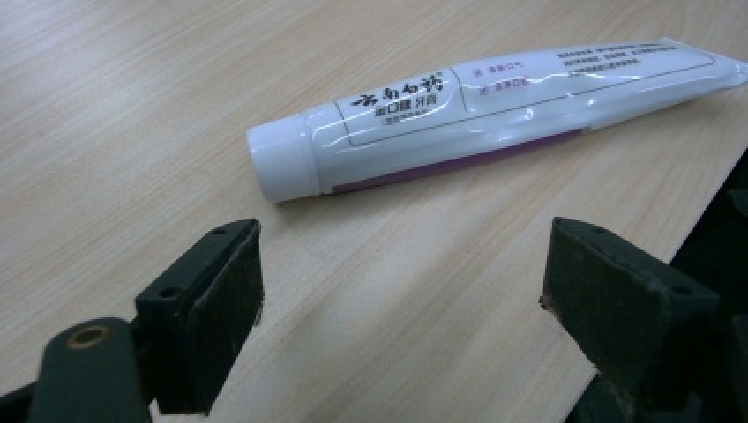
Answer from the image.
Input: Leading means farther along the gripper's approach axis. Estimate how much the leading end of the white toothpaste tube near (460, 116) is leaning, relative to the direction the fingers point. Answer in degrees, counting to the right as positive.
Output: 75
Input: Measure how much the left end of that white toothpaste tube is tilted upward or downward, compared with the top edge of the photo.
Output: down by 14 degrees
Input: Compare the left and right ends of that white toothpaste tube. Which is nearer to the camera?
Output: left
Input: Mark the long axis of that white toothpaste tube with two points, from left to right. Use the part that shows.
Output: (253, 166) and (746, 48)
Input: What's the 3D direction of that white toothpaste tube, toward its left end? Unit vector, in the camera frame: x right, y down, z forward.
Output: [-0.95, 0.26, -0.19]
